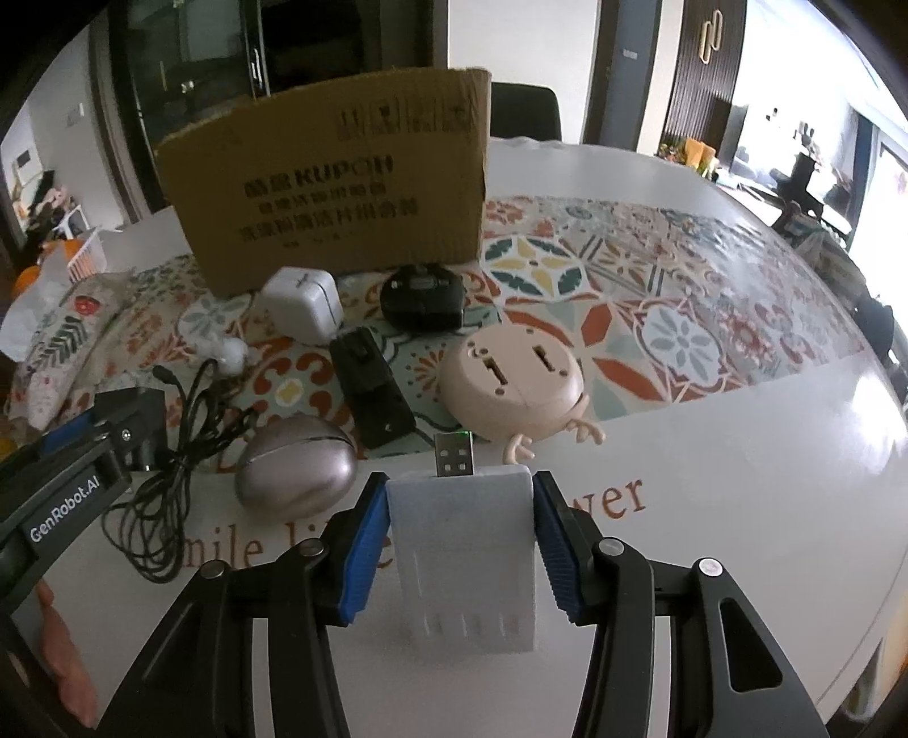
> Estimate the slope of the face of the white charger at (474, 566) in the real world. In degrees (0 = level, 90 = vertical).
25 degrees
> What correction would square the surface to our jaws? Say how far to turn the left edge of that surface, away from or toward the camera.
Turn it toward the camera by 5 degrees
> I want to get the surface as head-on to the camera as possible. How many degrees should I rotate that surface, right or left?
Turn it right by 3 degrees
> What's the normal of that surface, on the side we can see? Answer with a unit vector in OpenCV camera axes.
x=-0.10, y=-0.24, z=-0.97
